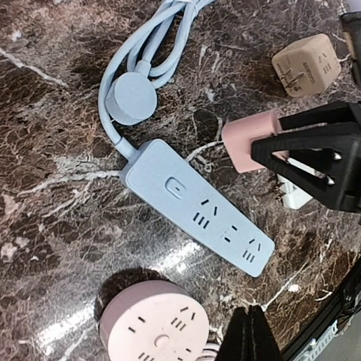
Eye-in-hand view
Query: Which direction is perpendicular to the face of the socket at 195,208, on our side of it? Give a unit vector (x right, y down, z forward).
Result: (0.45, 0.09, -0.89)
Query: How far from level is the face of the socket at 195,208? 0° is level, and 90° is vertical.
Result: 1°.
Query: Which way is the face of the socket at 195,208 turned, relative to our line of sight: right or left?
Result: Right.
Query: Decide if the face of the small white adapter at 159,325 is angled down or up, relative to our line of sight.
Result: Down.
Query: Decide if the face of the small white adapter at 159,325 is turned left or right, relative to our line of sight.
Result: Right.
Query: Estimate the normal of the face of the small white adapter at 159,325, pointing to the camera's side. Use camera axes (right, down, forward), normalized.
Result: (0.45, 0.08, -0.89)
